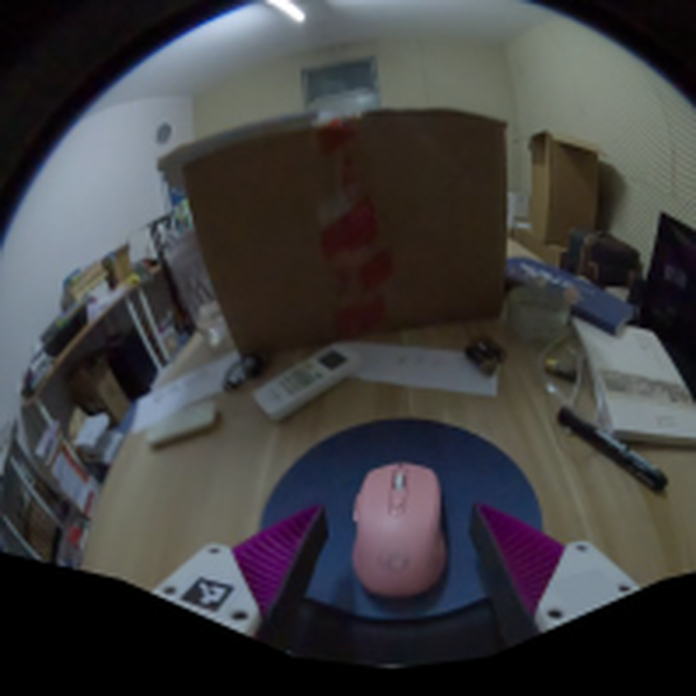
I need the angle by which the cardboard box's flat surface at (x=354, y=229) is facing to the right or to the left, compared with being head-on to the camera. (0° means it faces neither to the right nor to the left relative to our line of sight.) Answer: right by 3°
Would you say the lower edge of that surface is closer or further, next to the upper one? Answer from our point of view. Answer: further
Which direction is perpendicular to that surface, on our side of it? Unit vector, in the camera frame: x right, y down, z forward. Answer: x=0.04, y=0.54, z=-0.84
